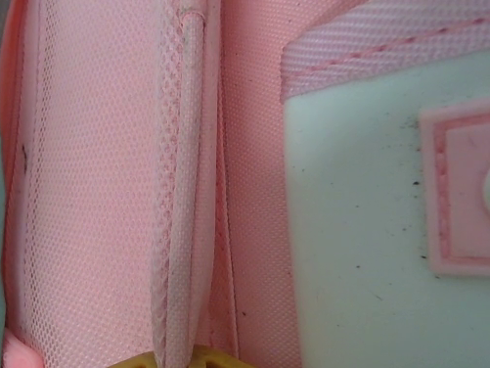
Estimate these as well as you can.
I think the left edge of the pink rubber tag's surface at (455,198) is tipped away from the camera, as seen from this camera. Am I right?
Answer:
Yep
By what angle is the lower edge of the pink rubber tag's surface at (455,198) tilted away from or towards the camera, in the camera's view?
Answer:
Towards by 3°
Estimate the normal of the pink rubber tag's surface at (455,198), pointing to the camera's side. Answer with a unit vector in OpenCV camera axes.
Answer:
[-0.58, -0.07, -0.81]
